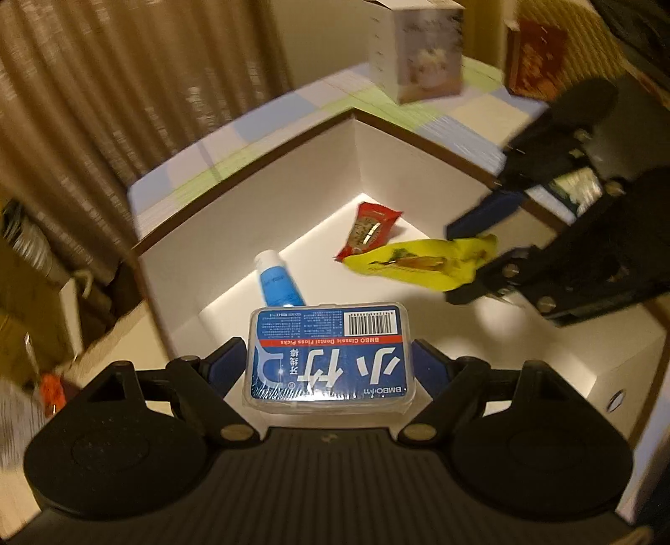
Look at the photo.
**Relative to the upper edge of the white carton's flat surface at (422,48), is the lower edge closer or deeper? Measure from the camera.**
deeper

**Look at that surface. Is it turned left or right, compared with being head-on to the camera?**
right

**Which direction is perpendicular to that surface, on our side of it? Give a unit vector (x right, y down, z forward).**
[0.28, 0.79, -0.55]

